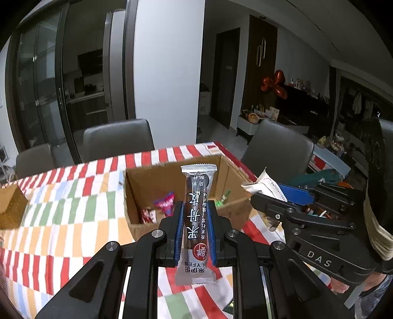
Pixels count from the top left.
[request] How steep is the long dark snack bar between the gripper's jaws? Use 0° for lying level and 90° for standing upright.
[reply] 28°
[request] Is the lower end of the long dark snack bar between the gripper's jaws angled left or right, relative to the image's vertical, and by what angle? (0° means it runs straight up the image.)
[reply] 4° left
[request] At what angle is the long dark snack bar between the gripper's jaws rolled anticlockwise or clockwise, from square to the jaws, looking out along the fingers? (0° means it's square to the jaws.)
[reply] 5° clockwise
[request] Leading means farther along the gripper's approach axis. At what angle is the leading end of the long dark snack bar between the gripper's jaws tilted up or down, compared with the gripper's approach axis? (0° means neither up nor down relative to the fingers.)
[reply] 49° up
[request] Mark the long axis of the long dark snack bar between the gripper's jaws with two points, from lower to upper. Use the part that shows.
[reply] 192,286 and 199,163
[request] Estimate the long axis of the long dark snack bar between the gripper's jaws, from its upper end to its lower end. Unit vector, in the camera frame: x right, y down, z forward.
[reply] [-0.06, 0.88, -0.48]
